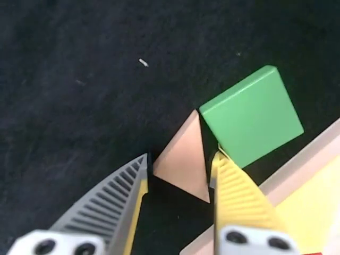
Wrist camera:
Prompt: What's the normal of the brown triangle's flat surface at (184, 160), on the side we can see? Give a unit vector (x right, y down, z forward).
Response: [0.11, 0.37, -0.92]

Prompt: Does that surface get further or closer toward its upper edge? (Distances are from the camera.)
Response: closer

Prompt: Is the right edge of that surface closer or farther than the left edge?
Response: farther

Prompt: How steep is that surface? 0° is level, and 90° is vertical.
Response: 1 degree

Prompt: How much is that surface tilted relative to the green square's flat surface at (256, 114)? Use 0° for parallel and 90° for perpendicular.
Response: 3 degrees

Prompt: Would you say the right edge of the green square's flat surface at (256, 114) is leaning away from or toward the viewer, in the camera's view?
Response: away from the viewer

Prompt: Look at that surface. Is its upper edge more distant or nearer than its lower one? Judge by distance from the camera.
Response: nearer

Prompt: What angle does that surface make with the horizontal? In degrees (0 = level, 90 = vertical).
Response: 2 degrees

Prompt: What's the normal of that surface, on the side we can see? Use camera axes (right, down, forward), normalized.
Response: [0.10, 0.33, -0.94]

